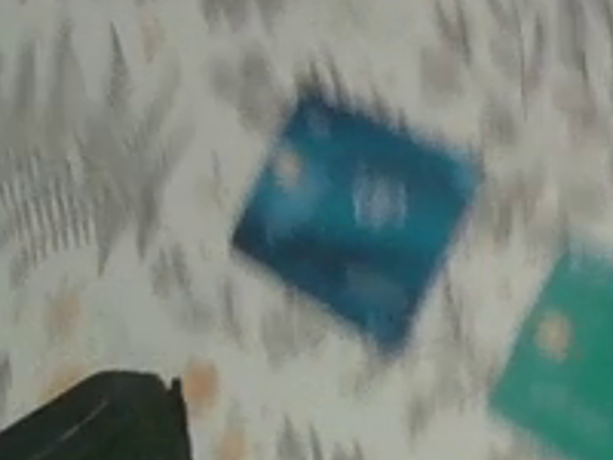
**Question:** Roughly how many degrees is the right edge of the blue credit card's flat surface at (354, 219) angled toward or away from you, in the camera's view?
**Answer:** toward by 41°

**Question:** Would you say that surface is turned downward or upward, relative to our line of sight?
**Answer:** up

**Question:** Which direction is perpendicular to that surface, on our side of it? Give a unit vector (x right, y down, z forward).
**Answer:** x=-0.66, y=-0.23, z=-0.72

